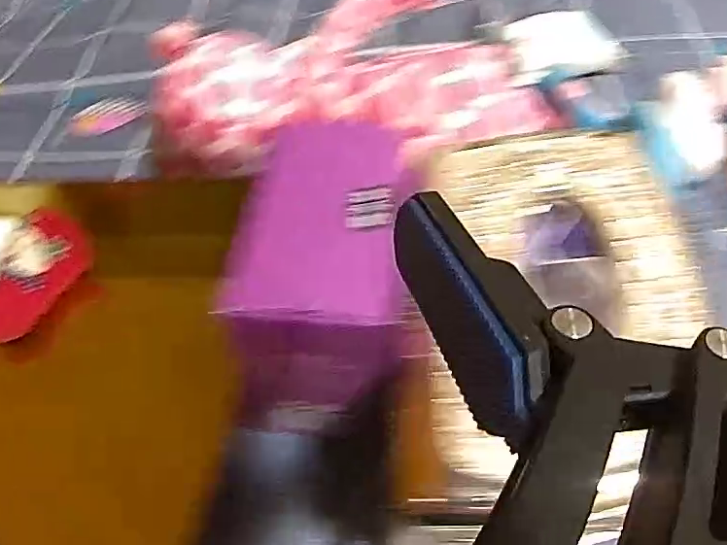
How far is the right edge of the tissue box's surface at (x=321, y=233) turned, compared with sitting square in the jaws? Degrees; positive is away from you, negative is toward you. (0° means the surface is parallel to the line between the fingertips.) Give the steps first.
Normal (right, down, forward): [-0.01, -0.57, -0.82]
Line between the fingertips: [0.95, -0.06, 0.30]
Result: -13
